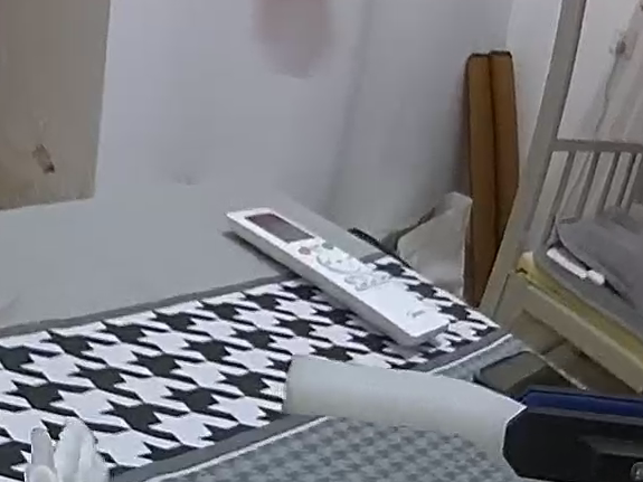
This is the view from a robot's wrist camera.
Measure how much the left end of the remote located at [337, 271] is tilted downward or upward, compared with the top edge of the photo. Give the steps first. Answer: Ends: left [231, 209]; right [440, 336]
Result: upward by 31°
